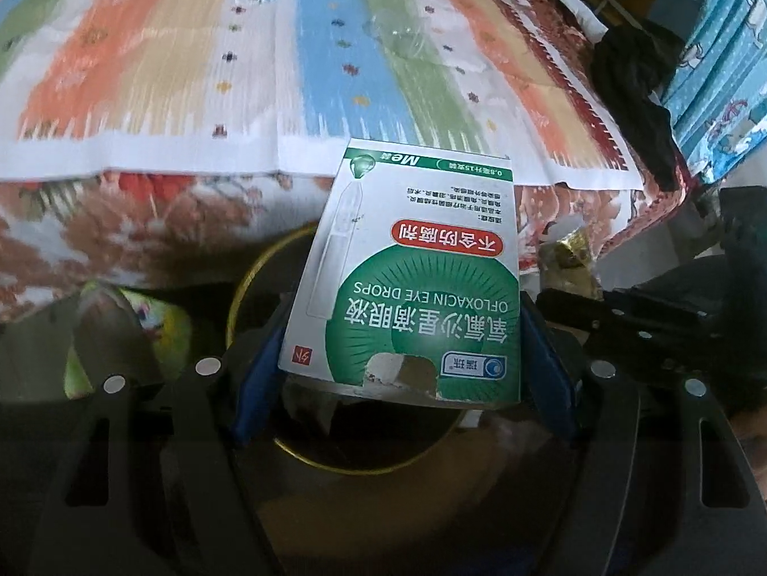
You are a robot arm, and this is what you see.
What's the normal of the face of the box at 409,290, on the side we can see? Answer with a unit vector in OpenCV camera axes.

(0.01, -0.41, -0.91)

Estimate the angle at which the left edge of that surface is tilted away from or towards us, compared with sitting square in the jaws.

Towards us by 3 degrees.

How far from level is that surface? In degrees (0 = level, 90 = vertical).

22 degrees.

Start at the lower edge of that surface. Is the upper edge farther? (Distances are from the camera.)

Yes.

